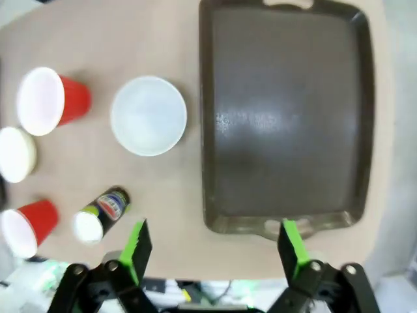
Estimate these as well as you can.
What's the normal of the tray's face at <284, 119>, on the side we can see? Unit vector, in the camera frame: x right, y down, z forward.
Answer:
(-0.06, 0.19, -0.98)
